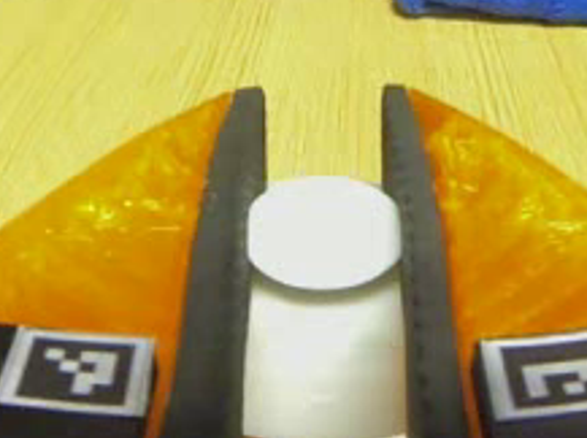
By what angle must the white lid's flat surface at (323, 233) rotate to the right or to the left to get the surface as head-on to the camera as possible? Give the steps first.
Normal (right, down, forward): [-0.03, -0.65, -0.76]
Result: turn it 1° right
